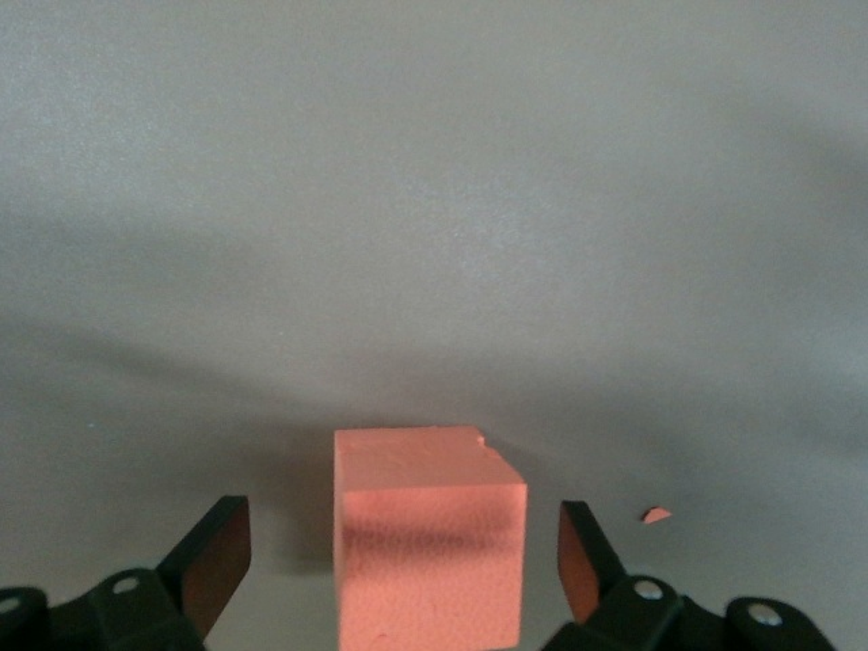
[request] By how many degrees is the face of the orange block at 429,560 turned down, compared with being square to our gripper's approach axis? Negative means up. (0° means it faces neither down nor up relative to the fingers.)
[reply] 2
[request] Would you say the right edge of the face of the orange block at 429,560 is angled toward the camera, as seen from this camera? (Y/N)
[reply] N
